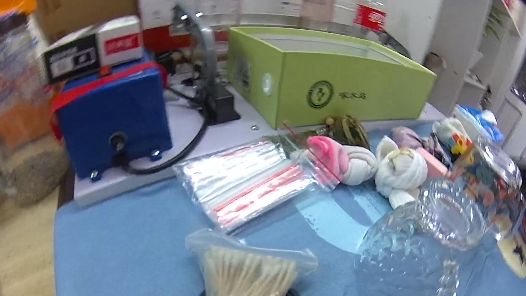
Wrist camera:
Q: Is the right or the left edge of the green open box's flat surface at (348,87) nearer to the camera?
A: The left edge.
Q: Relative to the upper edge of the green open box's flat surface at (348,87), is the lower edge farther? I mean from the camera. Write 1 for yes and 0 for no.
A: 1
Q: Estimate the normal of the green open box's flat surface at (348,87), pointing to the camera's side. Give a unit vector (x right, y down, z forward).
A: [0.42, 0.54, -0.73]
